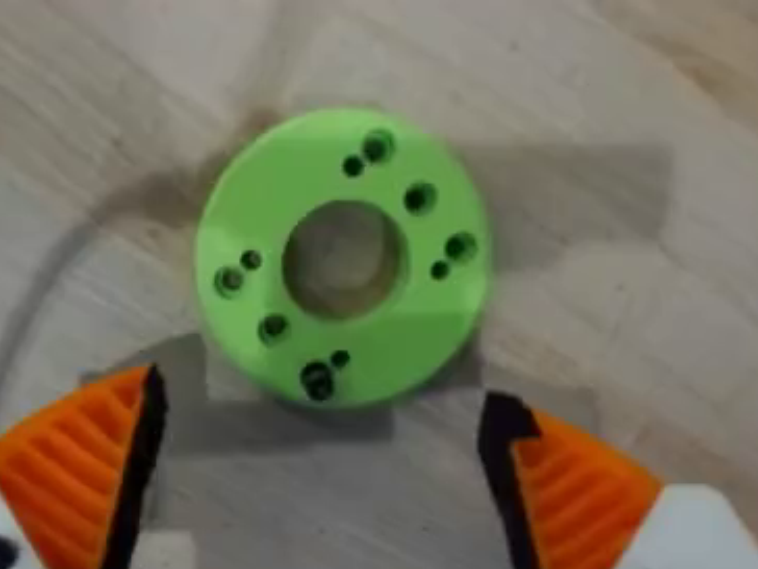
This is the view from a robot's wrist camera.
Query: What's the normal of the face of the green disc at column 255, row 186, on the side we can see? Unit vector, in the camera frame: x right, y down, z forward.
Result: [0.14, 0.11, -0.98]
